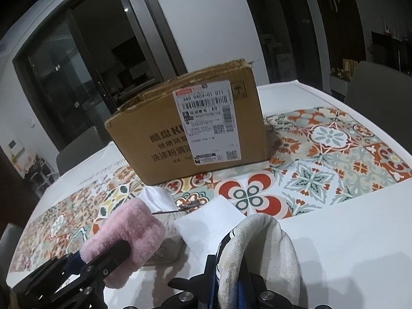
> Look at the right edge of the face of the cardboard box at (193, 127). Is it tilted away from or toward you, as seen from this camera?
toward me
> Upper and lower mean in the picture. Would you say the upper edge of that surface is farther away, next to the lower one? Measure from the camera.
nope
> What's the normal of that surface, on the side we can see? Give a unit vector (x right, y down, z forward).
[-0.09, 0.57, -0.82]
